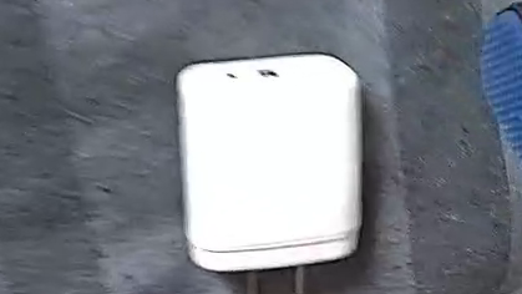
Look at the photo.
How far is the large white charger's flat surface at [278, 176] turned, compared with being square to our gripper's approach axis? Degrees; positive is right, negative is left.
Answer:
-3
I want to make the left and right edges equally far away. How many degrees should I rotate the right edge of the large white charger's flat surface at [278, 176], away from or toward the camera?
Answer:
turn it toward the camera by 5°
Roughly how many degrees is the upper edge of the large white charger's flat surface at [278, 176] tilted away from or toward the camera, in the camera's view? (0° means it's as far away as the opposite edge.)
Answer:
toward by 18°
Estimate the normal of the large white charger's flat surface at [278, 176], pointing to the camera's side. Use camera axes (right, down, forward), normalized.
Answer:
[0.06, 0.27, -0.96]
